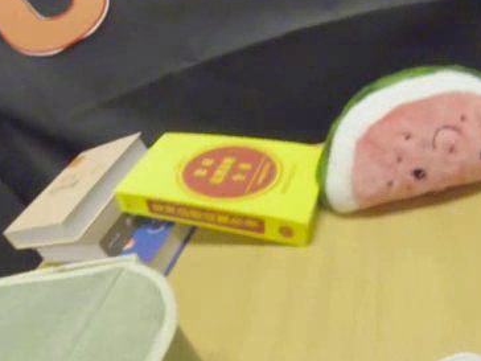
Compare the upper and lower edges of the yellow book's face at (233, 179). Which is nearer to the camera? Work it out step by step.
Normal (right, down, forward): [-0.08, -0.75, -0.65]
Result: the lower edge
